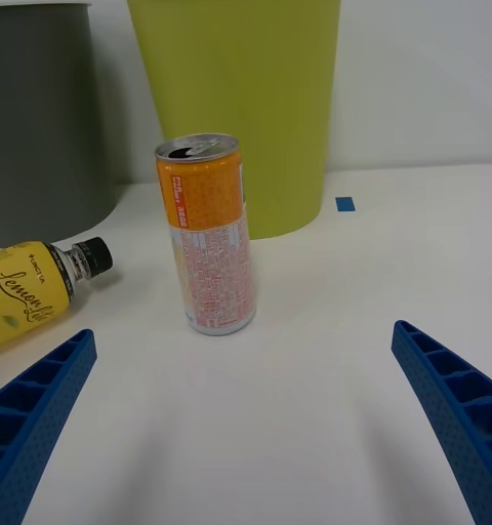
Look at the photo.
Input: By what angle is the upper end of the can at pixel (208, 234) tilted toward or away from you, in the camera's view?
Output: 31 degrees toward me
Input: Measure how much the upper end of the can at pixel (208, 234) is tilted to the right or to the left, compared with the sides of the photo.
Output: 8 degrees to the left
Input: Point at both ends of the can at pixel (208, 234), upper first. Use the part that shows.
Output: (195, 135) and (222, 335)
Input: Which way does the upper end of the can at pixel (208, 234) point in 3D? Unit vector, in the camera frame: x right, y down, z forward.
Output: (-0.07, -0.83, -0.56)
